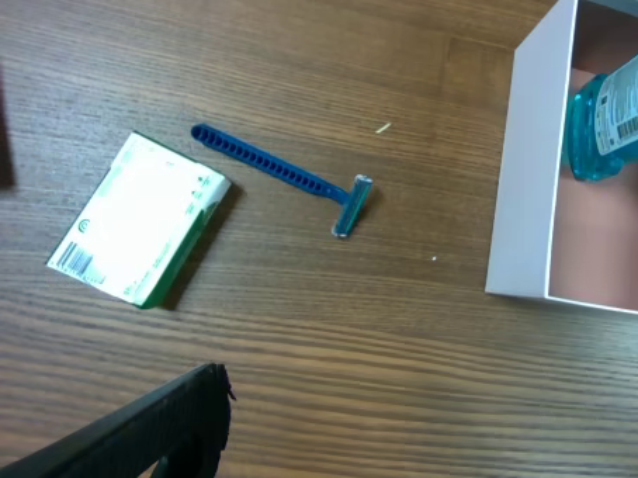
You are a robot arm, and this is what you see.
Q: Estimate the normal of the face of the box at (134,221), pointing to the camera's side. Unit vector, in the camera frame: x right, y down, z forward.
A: x=-0.03, y=-0.08, z=-1.00
